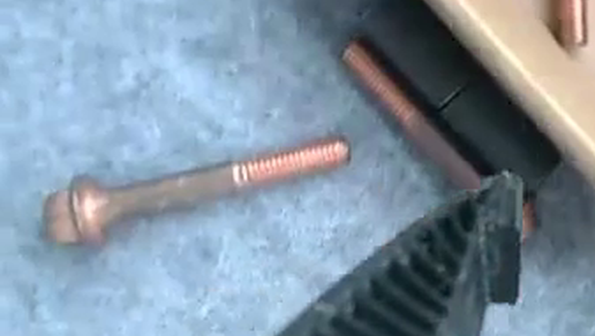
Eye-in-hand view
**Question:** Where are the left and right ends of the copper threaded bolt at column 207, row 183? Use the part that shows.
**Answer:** column 43, row 222 and column 349, row 150

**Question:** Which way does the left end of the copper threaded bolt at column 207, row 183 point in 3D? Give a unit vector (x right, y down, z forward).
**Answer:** [-0.97, 0.22, 0.07]

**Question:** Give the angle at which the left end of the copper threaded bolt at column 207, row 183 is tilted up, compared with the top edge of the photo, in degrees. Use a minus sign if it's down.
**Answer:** -13

